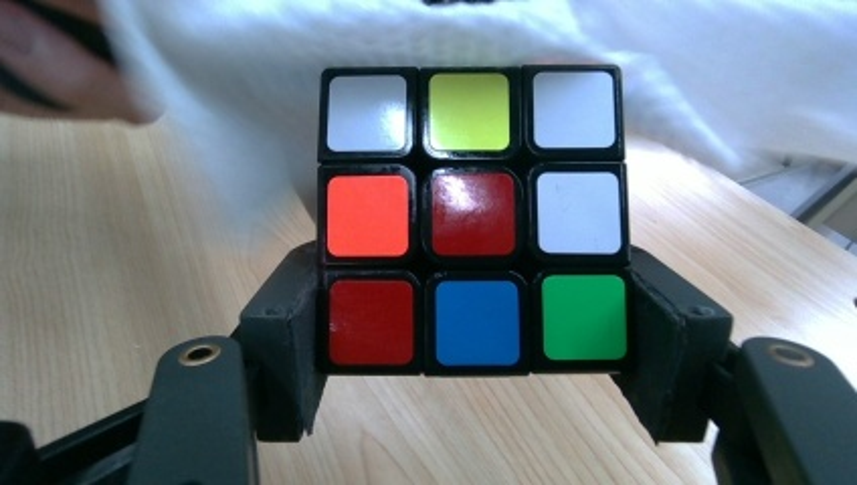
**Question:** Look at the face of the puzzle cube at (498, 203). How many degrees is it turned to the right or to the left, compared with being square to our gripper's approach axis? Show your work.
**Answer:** Normal (right, down, forward): [-0.01, -0.02, -1.00]
Fingers: [-0.01, -0.31, 0.95]
Result: Left by 1°

